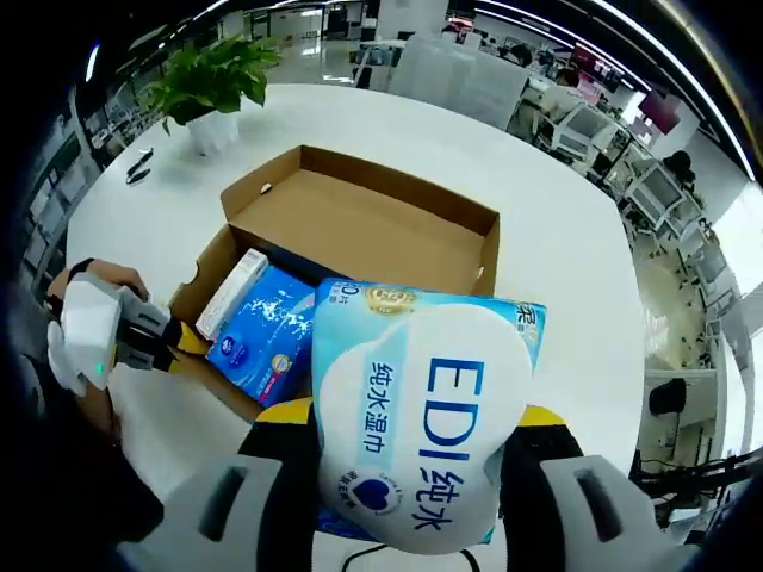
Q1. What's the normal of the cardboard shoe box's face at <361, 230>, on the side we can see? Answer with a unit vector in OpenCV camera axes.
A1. [0.15, -0.59, -0.79]

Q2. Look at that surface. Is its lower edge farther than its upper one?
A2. no

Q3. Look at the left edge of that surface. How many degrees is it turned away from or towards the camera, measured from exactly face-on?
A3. 9° towards the camera

